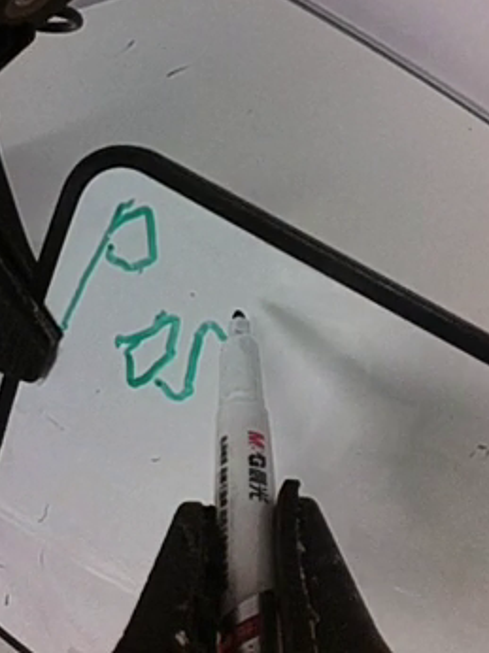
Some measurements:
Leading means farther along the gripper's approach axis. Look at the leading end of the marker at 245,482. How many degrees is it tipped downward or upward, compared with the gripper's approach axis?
9 degrees downward

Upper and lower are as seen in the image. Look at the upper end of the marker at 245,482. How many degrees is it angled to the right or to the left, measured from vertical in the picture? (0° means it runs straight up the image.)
2 degrees to the left

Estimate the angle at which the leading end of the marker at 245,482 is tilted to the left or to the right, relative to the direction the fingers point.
1 degree to the left

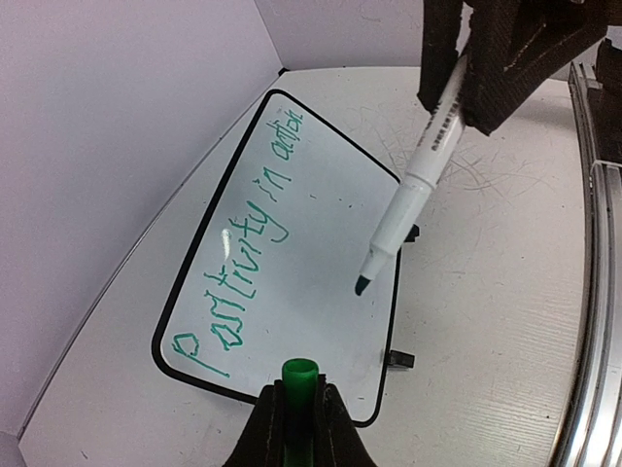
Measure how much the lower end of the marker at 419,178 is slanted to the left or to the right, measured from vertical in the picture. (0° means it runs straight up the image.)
25 degrees to the left

